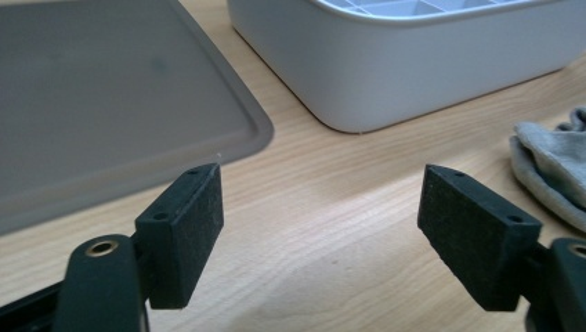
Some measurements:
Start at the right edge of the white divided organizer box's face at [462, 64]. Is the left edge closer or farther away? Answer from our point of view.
closer
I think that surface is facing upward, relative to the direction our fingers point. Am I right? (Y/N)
N
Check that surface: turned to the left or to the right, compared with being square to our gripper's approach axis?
to the right
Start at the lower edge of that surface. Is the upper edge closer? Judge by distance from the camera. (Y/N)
Y
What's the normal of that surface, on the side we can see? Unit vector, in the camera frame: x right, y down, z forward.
x=0.47, y=0.69, z=-0.55
